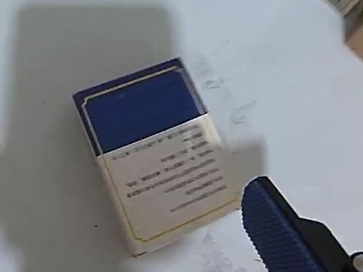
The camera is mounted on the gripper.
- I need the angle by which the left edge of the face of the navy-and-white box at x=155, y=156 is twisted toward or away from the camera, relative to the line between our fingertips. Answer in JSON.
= {"direction": "none", "degrees": 0}
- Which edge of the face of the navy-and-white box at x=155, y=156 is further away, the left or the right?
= The right edge
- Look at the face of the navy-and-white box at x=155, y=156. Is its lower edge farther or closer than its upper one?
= Closer
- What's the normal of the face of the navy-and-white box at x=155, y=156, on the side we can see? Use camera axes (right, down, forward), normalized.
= (0.22, -0.25, -0.94)
